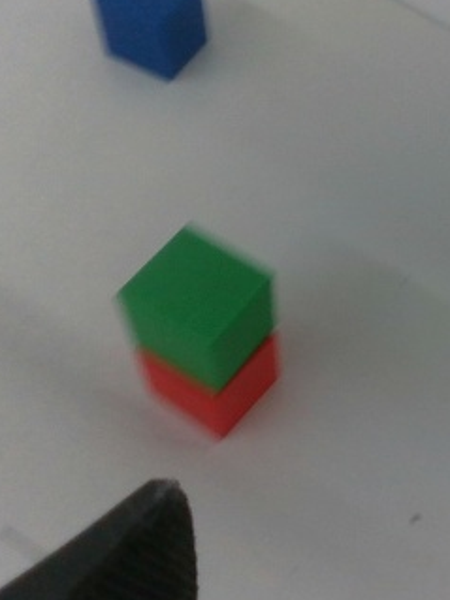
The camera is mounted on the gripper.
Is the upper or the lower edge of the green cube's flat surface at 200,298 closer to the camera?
the lower edge

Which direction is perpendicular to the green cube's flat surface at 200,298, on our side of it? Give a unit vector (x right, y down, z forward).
[-0.04, -0.44, -0.90]

